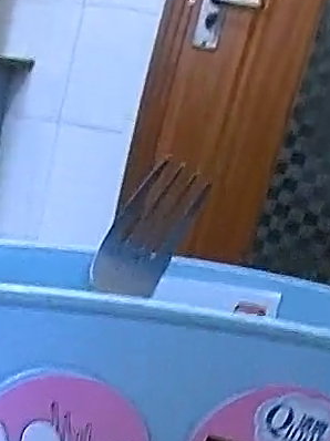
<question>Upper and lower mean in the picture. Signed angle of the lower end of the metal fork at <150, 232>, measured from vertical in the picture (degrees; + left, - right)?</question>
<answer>31</answer>
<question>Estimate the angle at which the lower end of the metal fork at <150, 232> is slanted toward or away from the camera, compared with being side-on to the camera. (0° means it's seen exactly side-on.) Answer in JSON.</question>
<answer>{"direction": "away", "degrees": 5}</answer>
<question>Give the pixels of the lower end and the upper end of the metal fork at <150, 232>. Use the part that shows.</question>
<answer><111, 298> and <190, 168></answer>
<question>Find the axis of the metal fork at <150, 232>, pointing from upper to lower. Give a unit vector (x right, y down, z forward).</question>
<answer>x=-0.50, y=0.87, z=0.05</answer>
